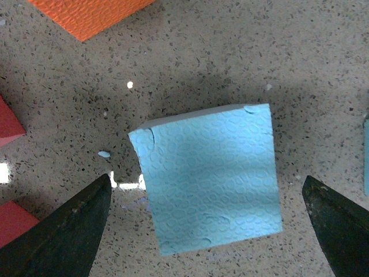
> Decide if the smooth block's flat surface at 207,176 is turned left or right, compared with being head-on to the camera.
Right.
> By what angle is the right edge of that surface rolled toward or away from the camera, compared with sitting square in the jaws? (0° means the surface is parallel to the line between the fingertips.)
4 deg away from the camera.
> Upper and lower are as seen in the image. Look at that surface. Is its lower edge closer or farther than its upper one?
Farther.
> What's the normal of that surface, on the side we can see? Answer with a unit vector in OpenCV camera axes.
(0.08, 0.11, -0.99)
